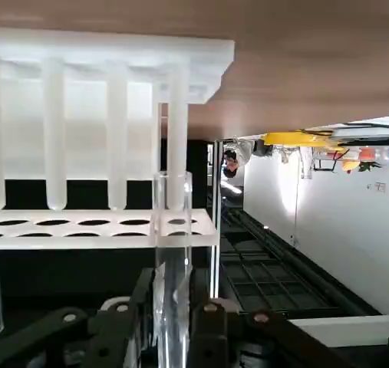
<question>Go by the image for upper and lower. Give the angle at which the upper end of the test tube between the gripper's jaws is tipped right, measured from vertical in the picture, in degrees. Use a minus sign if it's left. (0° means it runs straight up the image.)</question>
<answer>1</answer>
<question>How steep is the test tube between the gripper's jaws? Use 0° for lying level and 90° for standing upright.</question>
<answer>85 degrees</answer>
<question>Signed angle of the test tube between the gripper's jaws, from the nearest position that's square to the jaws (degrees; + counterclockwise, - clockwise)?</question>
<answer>-1</answer>
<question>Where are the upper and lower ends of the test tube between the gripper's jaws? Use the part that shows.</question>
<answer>(x=173, y=172) and (x=169, y=367)</answer>
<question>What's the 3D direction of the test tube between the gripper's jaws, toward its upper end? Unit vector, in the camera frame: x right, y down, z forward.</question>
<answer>x=0.02, y=-1.00, z=-0.03</answer>
